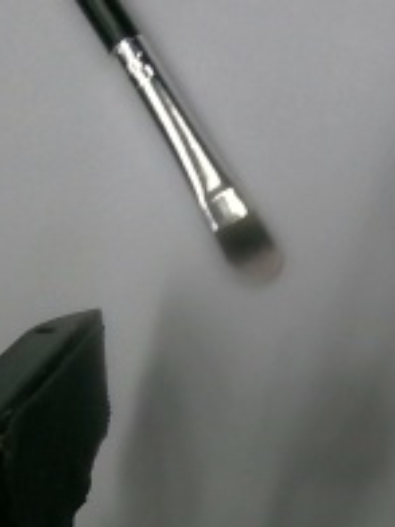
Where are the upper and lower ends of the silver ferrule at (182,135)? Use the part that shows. (125,39) and (233,222)
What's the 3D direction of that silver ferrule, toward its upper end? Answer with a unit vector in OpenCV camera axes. (-0.52, -0.86, -0.01)
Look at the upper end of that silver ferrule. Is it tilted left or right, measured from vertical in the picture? Left
